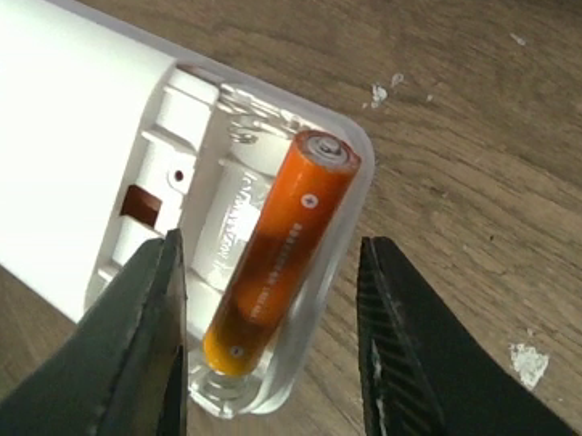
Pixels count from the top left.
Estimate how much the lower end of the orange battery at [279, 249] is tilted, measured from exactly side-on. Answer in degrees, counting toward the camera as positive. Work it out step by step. Ends: lower [223, 374]; upper [331, 135]
Axis, upper to lower (right, down, forward): (-0.38, 0.81, 0.44)
Result: -30
